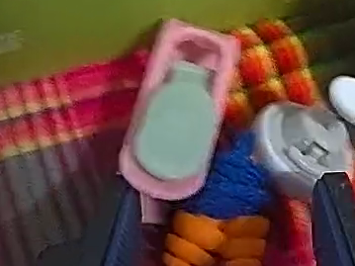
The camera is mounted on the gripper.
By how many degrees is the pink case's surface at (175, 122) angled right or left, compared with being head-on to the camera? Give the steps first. Normal (right, down, forward): x=0.16, y=-0.50, z=-0.85
Result: Right by 11°.
